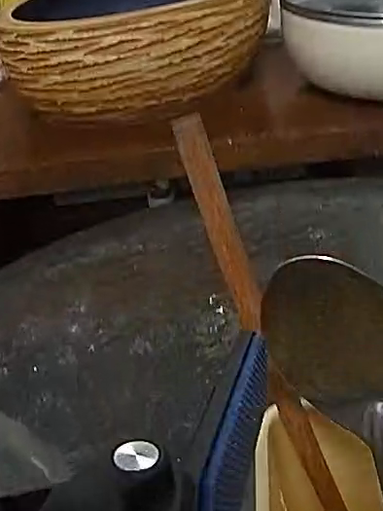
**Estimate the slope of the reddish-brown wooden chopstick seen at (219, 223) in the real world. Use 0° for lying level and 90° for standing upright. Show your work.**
Ends: lower (259, 328); upper (182, 116)
Axis, upper to lower (right, down, forward): x=0.35, y=0.91, z=0.21
Up: x=-0.15, y=-0.80, z=-0.58
Result: 65°.

